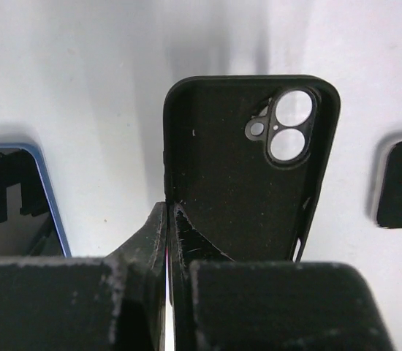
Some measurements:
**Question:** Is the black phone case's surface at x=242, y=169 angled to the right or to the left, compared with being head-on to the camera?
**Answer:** right

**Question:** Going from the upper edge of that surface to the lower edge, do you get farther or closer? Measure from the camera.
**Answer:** farther

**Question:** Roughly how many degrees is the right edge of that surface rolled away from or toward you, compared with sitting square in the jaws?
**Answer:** away by 1°

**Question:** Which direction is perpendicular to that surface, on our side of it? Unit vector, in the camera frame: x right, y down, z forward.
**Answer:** (0.12, 0.44, -0.89)

